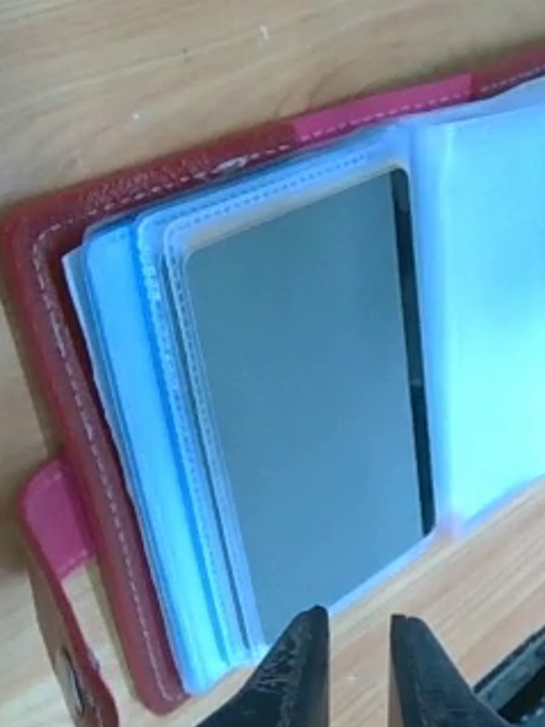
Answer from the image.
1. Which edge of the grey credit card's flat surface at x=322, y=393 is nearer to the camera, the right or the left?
Left
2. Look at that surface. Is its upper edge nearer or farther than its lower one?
Nearer
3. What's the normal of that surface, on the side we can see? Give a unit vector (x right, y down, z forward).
(0.63, 0.24, -0.74)
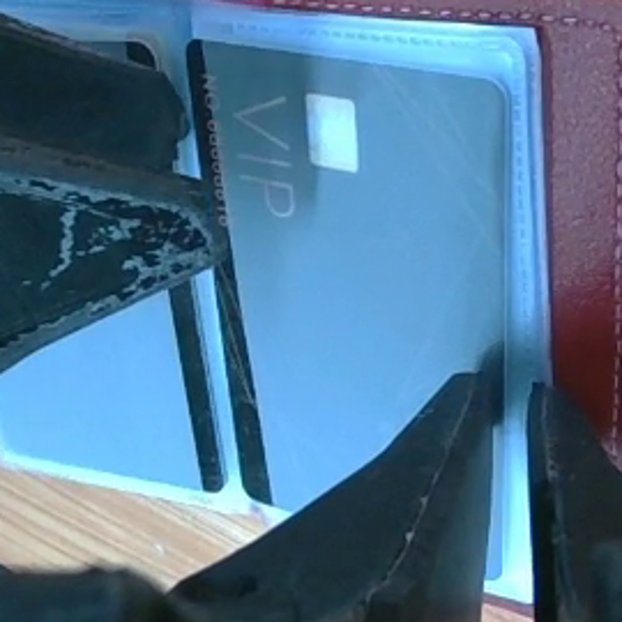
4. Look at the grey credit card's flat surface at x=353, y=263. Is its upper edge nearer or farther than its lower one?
Nearer
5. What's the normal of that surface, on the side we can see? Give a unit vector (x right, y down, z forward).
(-0.55, 0.38, -0.74)
